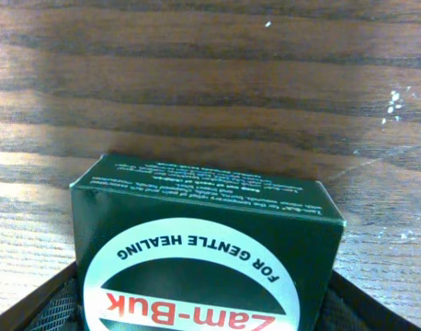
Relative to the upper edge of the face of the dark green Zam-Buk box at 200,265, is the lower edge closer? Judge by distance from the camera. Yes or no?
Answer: No.
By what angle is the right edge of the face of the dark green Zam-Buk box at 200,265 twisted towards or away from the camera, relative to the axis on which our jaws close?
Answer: Towards the camera by 4 deg.
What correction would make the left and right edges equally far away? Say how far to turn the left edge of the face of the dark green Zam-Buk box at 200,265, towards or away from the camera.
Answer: Turn it towards the camera by 3 deg.
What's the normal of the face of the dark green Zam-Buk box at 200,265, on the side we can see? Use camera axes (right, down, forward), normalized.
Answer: (-0.01, 0.25, -0.97)
